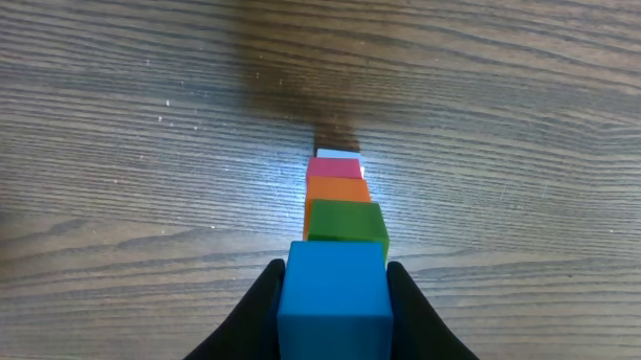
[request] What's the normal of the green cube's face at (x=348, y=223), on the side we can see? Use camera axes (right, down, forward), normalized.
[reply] x=0.01, y=-0.89, z=-0.46
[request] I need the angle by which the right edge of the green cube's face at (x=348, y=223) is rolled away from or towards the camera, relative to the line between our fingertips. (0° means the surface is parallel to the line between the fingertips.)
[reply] 4 deg away
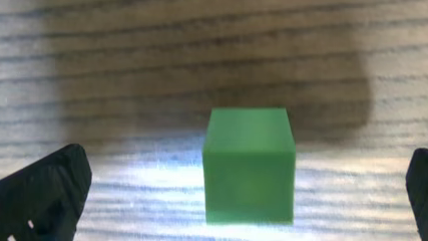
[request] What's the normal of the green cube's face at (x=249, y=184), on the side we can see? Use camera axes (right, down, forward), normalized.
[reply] x=-0.10, y=0.42, z=-0.90
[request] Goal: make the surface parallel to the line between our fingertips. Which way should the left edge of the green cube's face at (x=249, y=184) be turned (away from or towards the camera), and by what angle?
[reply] turn it 4 deg away from the camera
